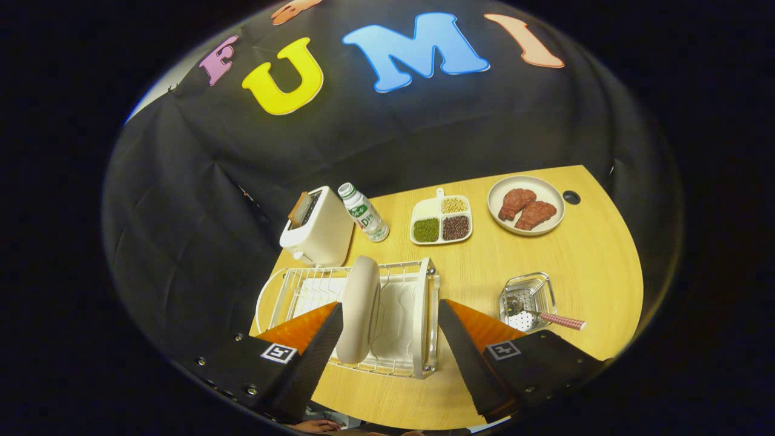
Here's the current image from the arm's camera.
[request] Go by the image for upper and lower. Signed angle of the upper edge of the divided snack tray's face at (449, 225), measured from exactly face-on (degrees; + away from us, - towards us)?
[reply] 39
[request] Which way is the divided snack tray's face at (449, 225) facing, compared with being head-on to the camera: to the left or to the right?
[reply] Left
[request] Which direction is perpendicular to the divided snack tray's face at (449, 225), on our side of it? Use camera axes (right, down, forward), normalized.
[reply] x=-0.38, y=-0.66, z=-0.65
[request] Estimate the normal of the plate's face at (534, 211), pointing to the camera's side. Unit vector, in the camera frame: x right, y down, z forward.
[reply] x=-0.45, y=-0.63, z=-0.64
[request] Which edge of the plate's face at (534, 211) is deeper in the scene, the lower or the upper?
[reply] Upper
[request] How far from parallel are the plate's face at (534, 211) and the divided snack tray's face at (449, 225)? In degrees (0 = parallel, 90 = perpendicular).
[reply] 4 deg
